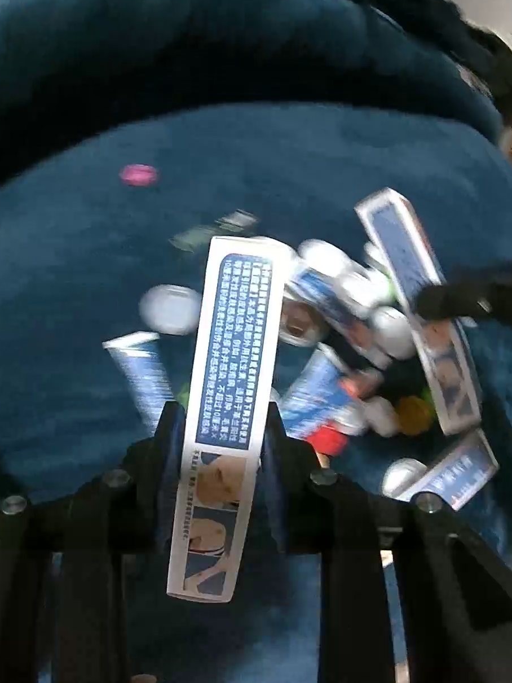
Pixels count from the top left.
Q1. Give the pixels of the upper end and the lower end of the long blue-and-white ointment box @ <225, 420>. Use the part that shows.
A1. <251, 235> and <196, 602>

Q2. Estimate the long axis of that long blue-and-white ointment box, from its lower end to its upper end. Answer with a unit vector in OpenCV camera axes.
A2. [0.14, -0.99, 0.05]

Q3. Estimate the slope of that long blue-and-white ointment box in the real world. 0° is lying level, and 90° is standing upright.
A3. 25 degrees.

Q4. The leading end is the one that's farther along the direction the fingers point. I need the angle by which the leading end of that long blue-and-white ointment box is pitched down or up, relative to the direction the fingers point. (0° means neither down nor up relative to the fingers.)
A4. 70 degrees up.

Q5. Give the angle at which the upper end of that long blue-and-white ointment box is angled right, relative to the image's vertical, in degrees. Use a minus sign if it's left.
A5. 8

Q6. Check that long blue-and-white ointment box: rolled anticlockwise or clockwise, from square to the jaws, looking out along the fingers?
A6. Clockwise.

